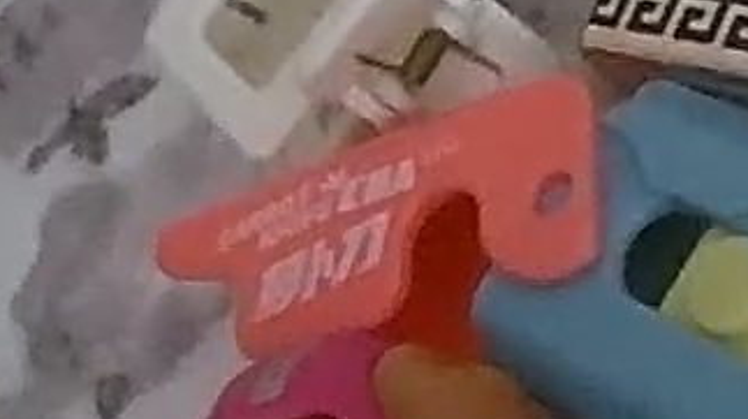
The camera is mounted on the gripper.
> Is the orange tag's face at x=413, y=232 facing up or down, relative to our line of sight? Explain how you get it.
Normal (right, down, forward): [-0.57, -0.56, -0.60]
Result: up
